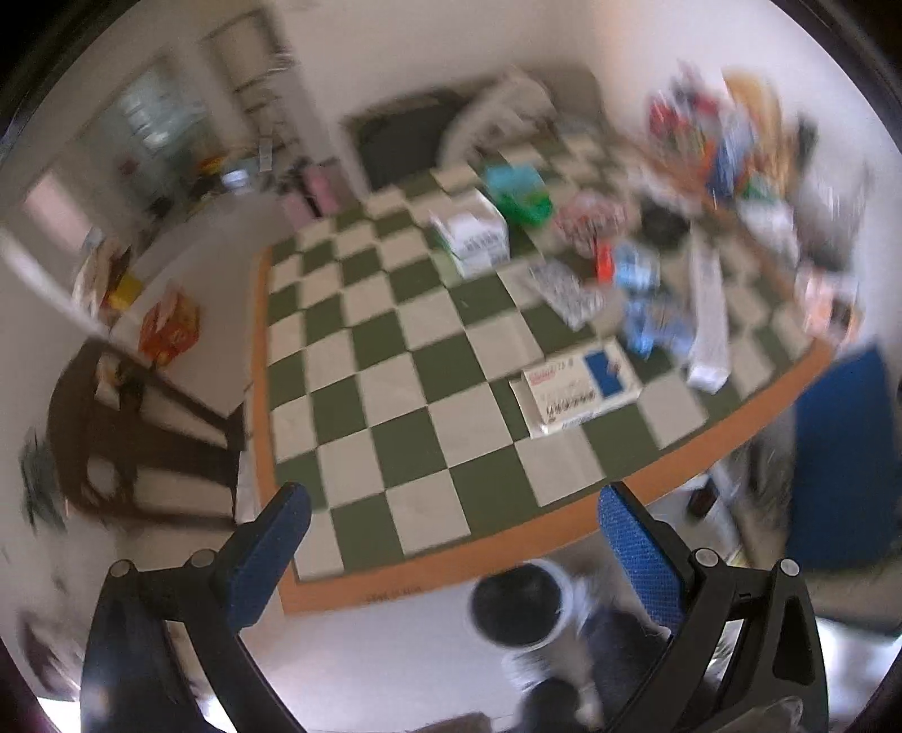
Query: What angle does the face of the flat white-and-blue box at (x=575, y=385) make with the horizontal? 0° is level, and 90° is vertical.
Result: 4°.
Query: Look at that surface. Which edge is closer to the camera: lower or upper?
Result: The lower edge.
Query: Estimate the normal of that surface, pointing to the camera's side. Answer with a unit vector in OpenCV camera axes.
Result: (-0.24, -0.50, -0.83)
